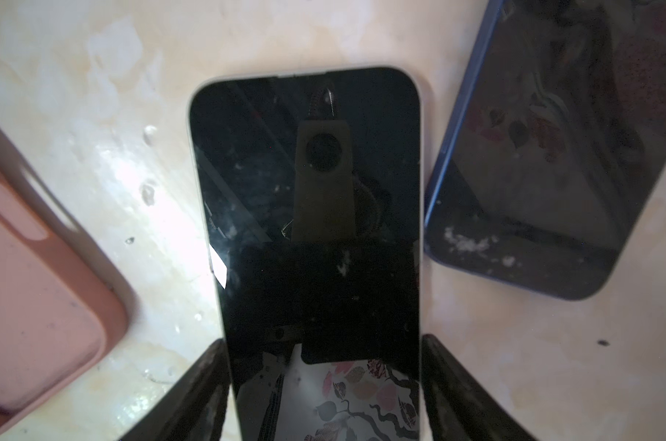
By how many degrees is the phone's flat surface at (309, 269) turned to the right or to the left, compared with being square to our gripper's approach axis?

0 degrees

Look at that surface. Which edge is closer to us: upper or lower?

upper

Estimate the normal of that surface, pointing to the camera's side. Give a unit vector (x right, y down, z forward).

x=0.05, y=0.20, z=-0.98

